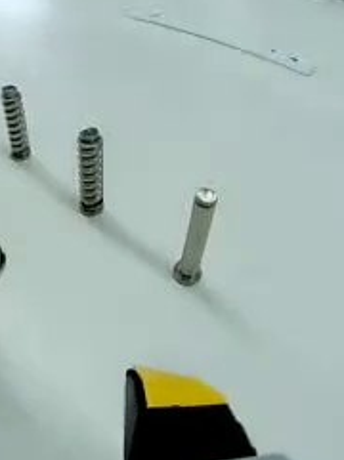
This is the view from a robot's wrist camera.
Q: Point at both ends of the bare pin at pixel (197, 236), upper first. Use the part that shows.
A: (207, 187) and (184, 285)
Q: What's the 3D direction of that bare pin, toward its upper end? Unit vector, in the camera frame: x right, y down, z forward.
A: (0.12, -0.69, -0.71)
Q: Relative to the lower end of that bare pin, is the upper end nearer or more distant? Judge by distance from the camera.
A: Nearer
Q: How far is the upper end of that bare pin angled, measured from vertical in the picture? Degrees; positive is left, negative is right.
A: -14
